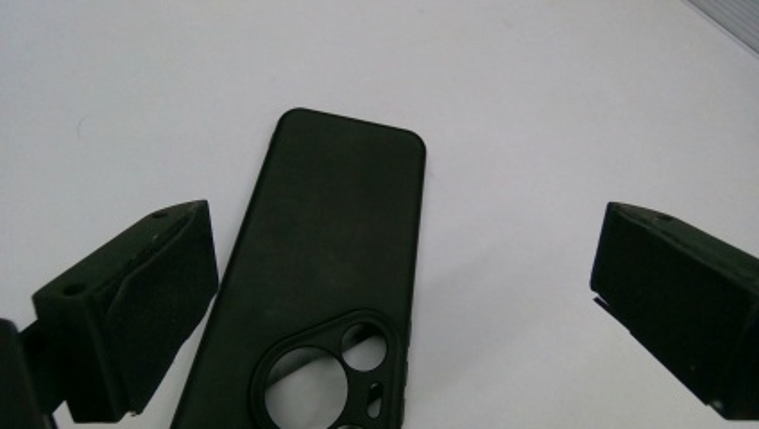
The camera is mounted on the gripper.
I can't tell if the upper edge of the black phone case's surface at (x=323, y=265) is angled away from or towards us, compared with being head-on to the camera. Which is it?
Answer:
away
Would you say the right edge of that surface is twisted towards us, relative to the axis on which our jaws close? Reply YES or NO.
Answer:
NO
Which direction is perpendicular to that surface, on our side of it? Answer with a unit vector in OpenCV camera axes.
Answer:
(0.15, -0.48, -0.86)
